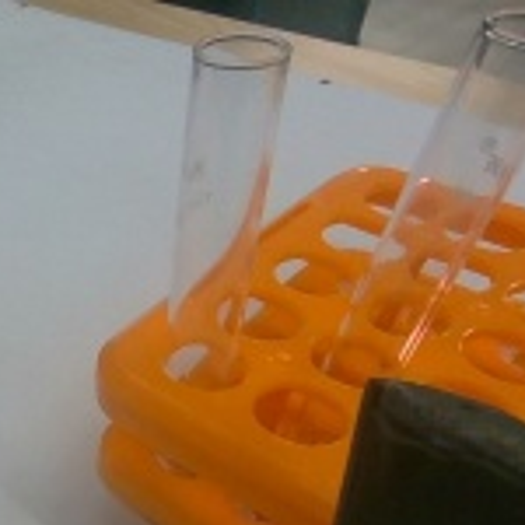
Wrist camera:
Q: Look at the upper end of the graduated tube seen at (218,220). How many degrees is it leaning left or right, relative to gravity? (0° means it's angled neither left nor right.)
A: 4° left
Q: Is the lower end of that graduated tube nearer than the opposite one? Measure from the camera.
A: nope
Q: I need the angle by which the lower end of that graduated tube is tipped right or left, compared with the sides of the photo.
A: 7° left
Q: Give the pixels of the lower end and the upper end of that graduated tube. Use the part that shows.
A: (197,386) and (240,35)
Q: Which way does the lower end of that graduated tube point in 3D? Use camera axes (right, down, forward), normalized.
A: [-0.11, 0.85, 0.52]
